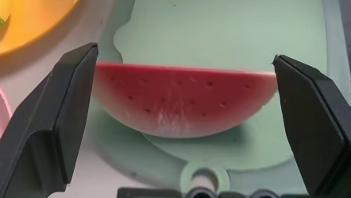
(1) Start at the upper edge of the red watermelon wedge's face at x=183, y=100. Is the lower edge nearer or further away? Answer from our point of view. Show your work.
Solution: Normal (right, down, forward): x=-0.04, y=0.70, z=-0.72
Result: Further away.
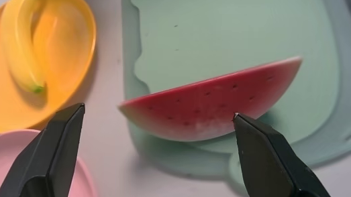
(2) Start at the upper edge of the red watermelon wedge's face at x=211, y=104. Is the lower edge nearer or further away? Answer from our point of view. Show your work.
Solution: Normal (right, down, forward): x=0.14, y=0.66, z=-0.73
Result: Further away.
